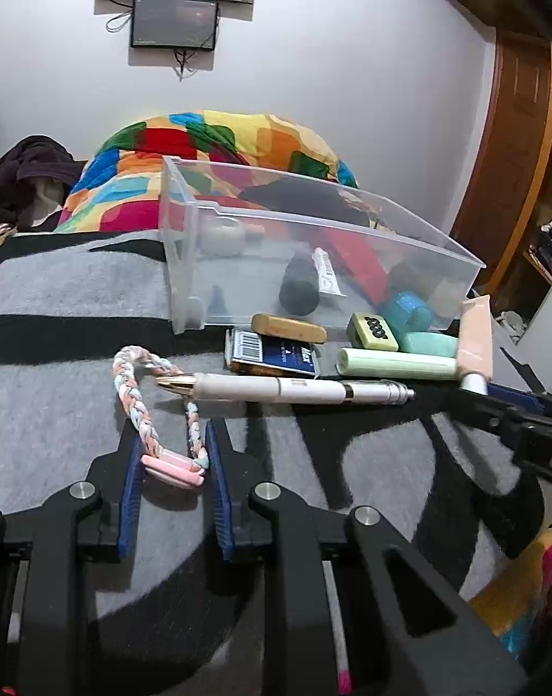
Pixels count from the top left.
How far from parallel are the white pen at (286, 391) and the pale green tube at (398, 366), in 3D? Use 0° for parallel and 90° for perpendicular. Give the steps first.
Ends: right (414, 393); left (156, 384)
Axis, left to right (right, down, forward): (0.92, 0.07, 0.37)
Other ends: right (459, 371); left (336, 362)
Other axis, left to right: (0.95, 0.08, 0.30)
Result: 4 deg.
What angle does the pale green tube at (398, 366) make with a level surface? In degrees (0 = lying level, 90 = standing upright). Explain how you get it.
Ends: left (336, 362); right (459, 371)
Axis, right to left (right, down, forward): (-0.95, -0.08, -0.30)
Up: (0.27, -0.76, -0.59)
Result: 1 deg.
